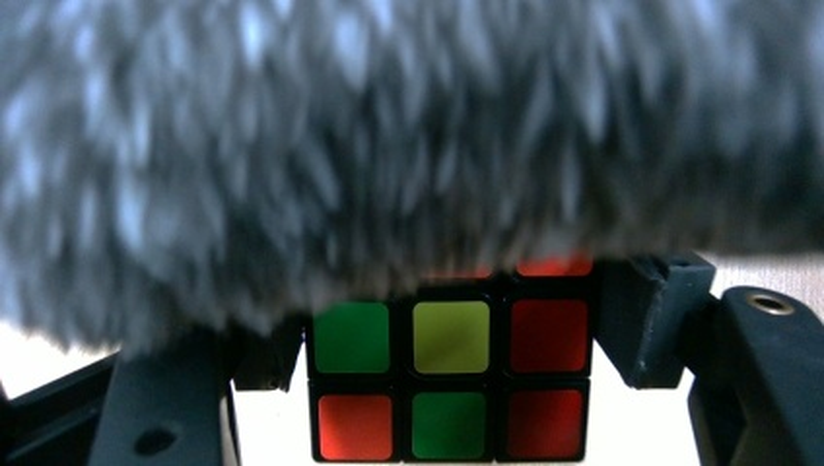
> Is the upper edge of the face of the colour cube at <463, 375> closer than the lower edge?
Yes
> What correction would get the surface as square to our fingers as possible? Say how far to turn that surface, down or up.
Turn it 8 deg down
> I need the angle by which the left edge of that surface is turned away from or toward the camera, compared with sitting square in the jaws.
1 deg toward
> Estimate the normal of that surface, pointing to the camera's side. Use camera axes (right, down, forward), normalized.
x=0.02, y=0.17, z=-0.99
